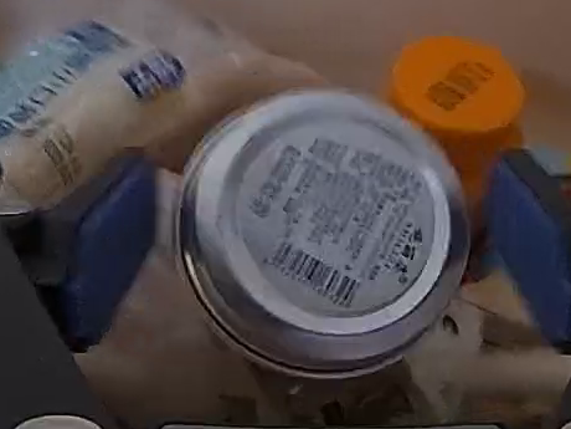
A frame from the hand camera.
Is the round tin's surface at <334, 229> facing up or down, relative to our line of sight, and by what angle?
6° up

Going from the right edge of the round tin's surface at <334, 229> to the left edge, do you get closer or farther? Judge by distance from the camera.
closer

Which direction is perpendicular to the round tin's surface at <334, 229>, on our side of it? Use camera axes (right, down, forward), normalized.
(0.12, -0.12, -0.99)

